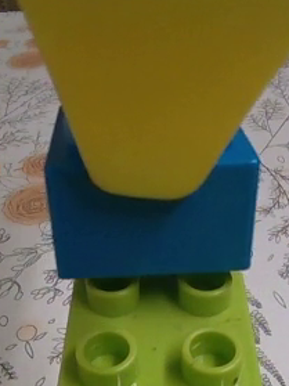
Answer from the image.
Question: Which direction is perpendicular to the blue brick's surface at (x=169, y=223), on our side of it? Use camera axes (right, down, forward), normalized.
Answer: (-0.03, 0.41, -0.91)

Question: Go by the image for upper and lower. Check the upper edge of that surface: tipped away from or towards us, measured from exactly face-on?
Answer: towards us

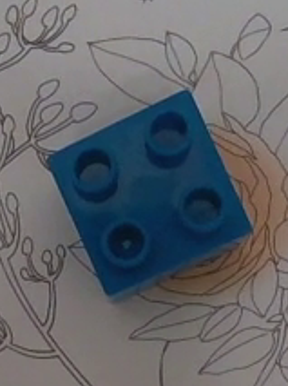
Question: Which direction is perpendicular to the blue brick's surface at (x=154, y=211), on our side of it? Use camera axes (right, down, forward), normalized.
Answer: (-0.05, -0.24, -0.97)

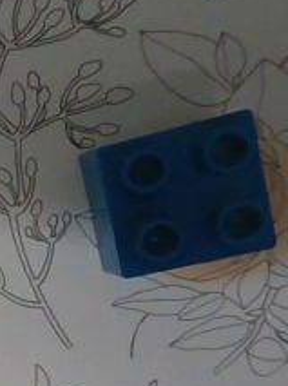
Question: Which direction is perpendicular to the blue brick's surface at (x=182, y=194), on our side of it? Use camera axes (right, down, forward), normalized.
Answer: (0.23, 0.01, -0.97)

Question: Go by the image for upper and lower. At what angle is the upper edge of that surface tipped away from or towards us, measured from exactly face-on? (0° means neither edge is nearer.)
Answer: 1° towards us

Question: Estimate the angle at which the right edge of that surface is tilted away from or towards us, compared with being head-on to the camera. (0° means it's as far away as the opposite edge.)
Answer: 15° away from us

